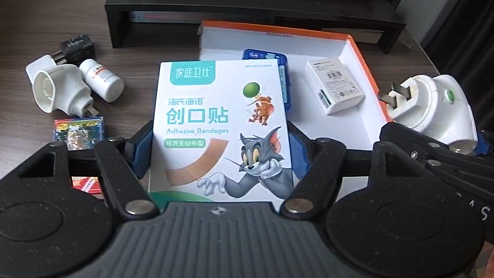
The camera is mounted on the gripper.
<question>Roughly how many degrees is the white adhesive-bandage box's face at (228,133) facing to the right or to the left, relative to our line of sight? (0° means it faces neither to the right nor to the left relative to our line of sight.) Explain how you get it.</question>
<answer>Normal (right, down, forward): x=0.05, y=-0.33, z=-0.94
Result: 0 degrees</answer>
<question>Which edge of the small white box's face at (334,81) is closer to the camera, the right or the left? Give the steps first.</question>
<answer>Normal (right, down, forward): x=0.21, y=-0.46, z=-0.86
Result: the left edge</answer>
